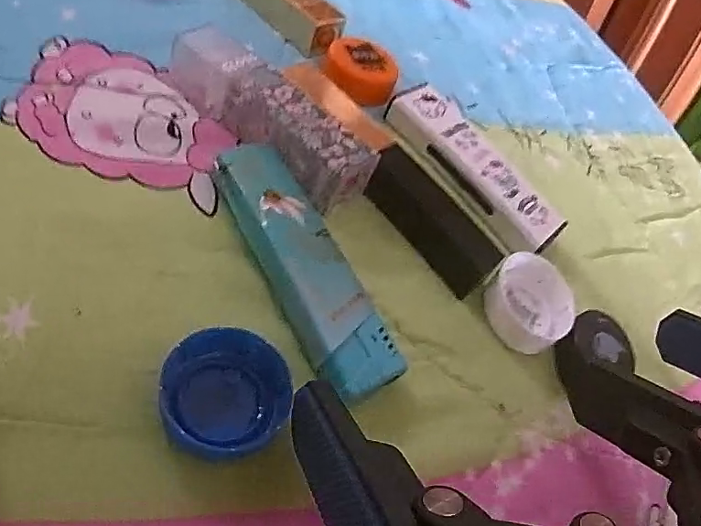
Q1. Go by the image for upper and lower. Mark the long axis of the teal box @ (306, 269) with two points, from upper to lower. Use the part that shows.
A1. (236, 147) and (371, 393)

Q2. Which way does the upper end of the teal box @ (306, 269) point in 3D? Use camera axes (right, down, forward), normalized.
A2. x=-0.48, y=-0.80, z=0.37

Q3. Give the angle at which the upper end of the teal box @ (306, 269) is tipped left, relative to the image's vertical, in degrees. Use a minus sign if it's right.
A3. 29

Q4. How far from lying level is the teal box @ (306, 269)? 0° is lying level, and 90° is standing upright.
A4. 0 degrees

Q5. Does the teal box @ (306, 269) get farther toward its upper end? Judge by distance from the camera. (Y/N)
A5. Y

